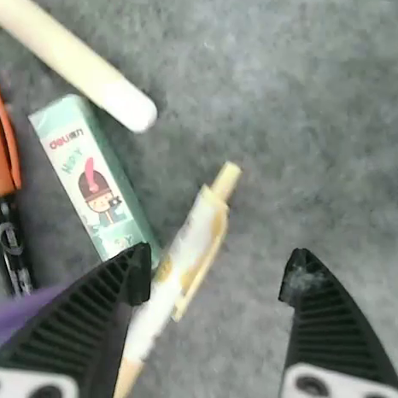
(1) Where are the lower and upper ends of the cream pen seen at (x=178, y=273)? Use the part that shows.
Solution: (x=111, y=395) and (x=238, y=166)
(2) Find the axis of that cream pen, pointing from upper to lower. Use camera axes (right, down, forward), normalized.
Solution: [-0.47, 0.86, 0.21]
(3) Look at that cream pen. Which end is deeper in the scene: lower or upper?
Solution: the lower end
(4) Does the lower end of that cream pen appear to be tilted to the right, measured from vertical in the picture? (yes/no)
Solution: no
